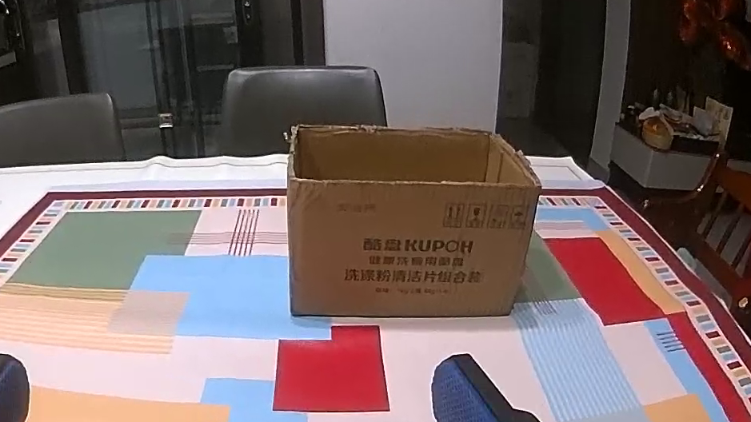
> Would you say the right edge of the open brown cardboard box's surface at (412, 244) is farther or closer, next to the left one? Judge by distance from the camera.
Farther
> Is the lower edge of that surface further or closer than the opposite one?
Further
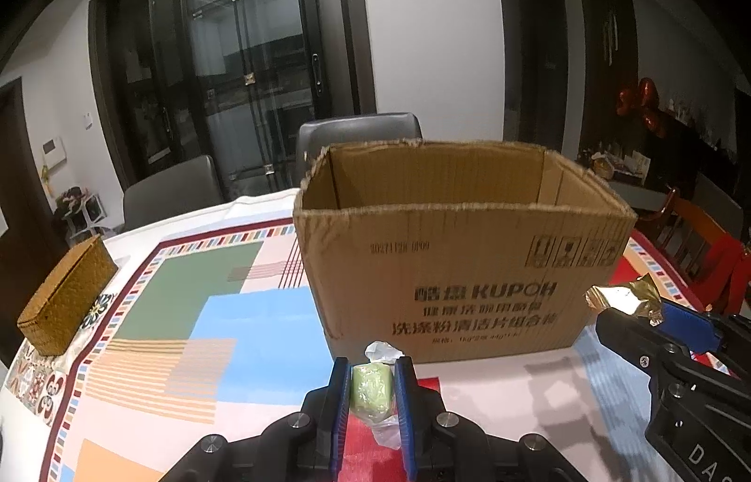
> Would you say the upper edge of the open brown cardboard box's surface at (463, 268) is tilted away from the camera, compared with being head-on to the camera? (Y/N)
N
